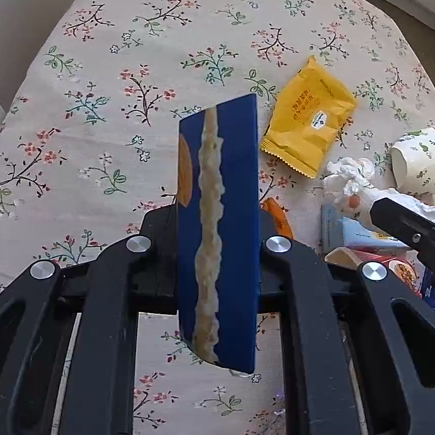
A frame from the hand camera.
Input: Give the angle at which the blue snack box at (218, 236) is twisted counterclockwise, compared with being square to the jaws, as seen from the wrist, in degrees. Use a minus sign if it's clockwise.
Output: 0
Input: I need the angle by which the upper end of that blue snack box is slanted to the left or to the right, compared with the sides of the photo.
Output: 0 deg
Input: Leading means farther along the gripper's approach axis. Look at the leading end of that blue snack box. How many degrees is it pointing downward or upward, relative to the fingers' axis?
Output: 53 deg upward
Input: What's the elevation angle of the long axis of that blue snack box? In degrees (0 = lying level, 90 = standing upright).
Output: 6 deg
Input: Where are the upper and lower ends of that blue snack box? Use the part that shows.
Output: (218, 94) and (217, 374)
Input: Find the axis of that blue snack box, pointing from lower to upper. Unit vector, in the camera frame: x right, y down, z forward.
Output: (0.00, -1.00, 0.04)
